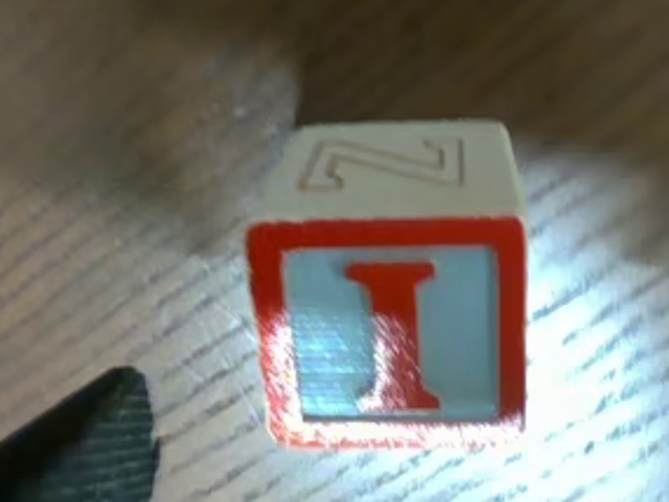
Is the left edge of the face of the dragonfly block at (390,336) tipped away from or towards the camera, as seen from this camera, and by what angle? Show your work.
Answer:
Normal (right, down, forward): [-0.12, 0.45, -0.88]
Result: Away from the camera by 3 degrees.
